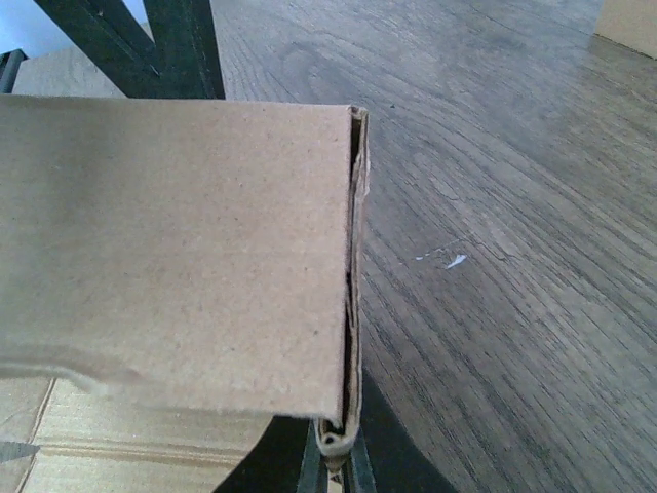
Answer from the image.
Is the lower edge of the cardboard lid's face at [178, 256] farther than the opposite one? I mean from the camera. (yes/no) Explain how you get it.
Normal (right, down, forward): x=-0.02, y=-0.52, z=-0.86
Result: no

